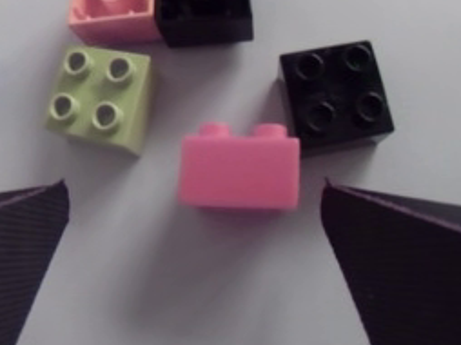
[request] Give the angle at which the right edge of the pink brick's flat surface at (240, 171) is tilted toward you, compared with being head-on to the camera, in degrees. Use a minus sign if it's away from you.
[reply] 3
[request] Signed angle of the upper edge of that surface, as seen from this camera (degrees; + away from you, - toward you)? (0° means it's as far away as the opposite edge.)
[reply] 6
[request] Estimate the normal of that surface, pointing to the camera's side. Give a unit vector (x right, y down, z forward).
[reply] x=-0.07, y=-0.10, z=-0.99
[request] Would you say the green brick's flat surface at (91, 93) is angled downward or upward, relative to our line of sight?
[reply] Up
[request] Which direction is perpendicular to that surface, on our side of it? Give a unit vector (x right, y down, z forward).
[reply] x=-0.05, y=-0.13, z=-0.99
